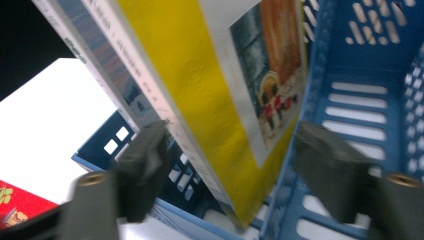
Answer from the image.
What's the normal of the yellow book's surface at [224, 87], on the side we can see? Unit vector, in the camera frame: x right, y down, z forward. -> [0.69, 0.18, -0.70]
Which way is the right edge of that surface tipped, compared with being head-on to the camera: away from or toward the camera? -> away
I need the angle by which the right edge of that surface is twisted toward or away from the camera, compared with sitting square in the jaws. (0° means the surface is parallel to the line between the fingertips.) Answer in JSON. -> {"direction": "away", "degrees": 43}
